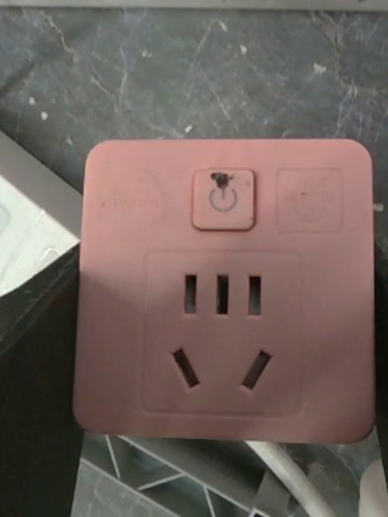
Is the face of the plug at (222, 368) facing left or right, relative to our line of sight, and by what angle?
6° left
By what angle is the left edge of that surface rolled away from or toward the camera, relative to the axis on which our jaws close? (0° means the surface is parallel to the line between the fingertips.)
5° away
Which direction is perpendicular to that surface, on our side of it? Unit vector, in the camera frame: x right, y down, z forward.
[-0.15, -0.03, -0.99]
